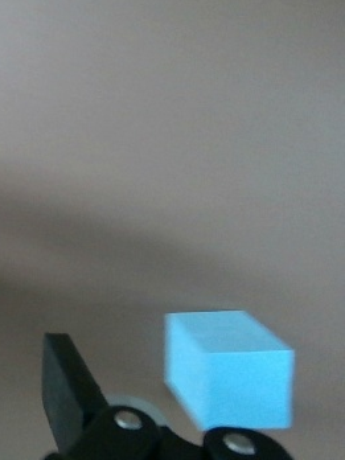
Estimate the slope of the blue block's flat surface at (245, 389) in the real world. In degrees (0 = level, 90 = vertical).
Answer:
4°.
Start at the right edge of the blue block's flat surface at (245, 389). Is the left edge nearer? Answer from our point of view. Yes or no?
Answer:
Yes.
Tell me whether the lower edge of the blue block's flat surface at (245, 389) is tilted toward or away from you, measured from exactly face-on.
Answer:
Away from me.
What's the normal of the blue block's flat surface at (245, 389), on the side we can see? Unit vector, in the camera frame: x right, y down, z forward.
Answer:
(0.35, 0.23, -0.91)
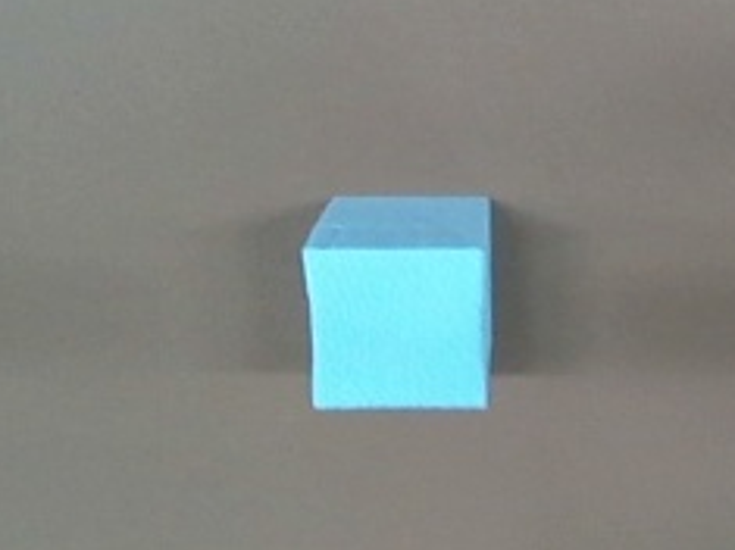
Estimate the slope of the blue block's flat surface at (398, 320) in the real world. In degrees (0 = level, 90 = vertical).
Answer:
1°.
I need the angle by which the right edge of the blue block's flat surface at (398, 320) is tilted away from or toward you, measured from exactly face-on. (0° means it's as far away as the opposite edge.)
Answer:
5° toward me.
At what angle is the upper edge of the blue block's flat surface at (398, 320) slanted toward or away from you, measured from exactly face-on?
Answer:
21° toward me.
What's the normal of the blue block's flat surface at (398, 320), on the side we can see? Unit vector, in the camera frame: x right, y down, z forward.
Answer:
(-0.11, 0.32, -0.94)
